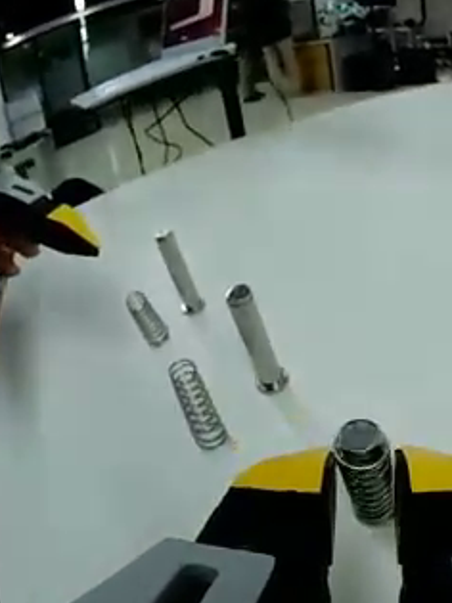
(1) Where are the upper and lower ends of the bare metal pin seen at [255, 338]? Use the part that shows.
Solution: [235, 285] and [277, 391]
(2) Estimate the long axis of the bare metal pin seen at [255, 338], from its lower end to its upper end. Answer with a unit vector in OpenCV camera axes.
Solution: [-0.31, -0.76, -0.57]
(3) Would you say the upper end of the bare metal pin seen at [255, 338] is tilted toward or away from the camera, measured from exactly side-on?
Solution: Toward.
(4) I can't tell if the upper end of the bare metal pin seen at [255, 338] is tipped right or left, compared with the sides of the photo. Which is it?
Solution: Left.
